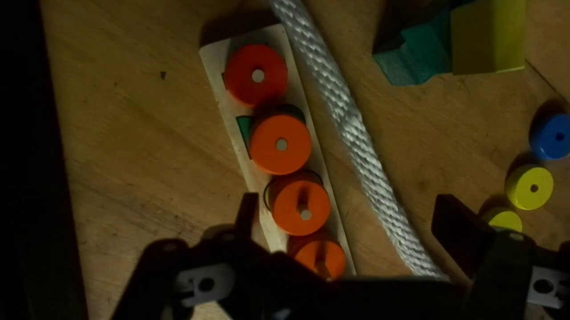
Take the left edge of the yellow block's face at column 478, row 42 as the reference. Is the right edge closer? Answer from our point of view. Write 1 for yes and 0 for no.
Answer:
1
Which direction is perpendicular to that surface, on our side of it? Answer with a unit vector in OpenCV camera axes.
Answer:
[-0.94, 0.24, -0.22]
